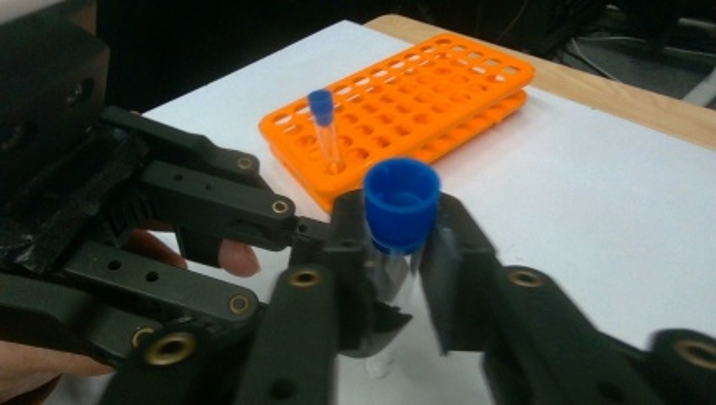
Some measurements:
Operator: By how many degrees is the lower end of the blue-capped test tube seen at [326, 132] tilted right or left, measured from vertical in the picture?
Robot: 13° right
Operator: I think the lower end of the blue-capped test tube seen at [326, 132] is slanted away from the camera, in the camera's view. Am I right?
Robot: yes
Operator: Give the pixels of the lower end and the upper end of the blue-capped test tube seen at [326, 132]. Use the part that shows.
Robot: [335, 173] and [317, 90]
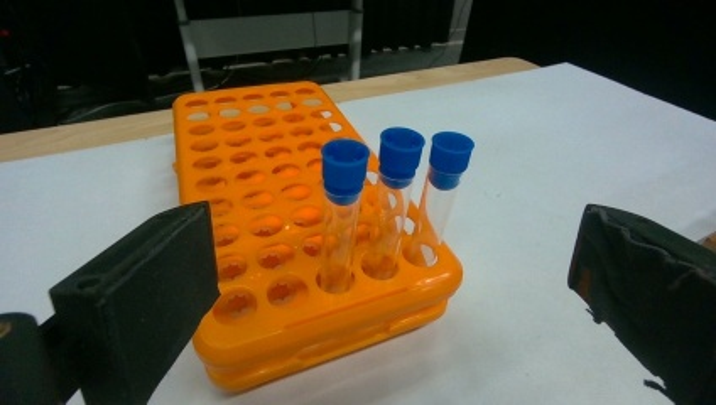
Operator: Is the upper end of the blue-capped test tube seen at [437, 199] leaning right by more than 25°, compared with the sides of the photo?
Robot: no
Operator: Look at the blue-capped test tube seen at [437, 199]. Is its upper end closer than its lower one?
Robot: yes
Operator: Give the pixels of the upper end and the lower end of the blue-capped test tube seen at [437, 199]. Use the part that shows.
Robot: [456, 132] and [418, 265]
